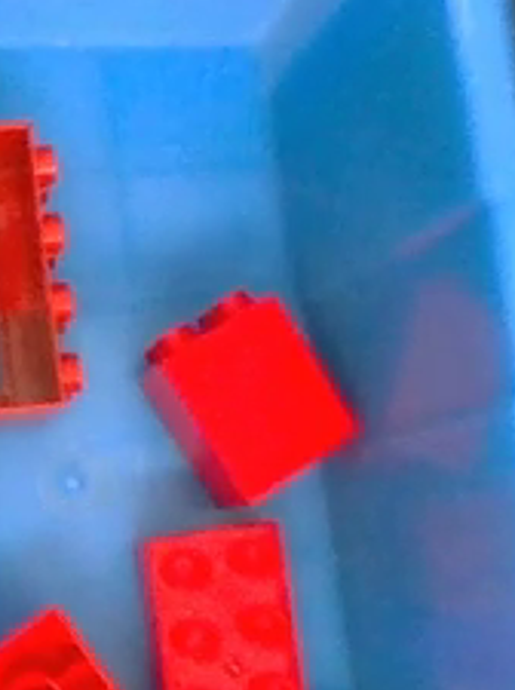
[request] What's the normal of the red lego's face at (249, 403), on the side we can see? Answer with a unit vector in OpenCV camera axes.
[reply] (0.23, -0.17, -0.96)
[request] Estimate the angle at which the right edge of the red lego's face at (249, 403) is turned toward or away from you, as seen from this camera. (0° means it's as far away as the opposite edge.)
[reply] 13° away
